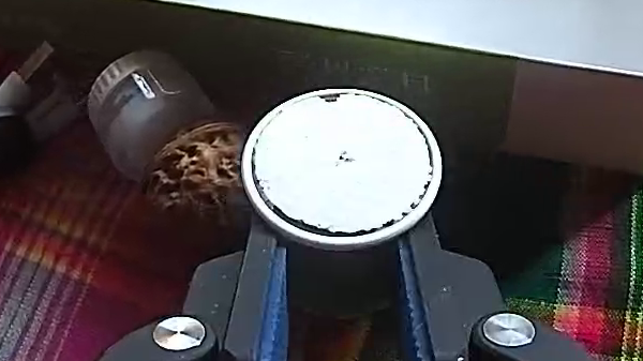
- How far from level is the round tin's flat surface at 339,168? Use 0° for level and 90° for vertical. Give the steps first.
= Normal (right, down, forward): (-0.05, -0.57, -0.82)
Up: (-0.14, -0.49, -0.86)
Result: 7 deg
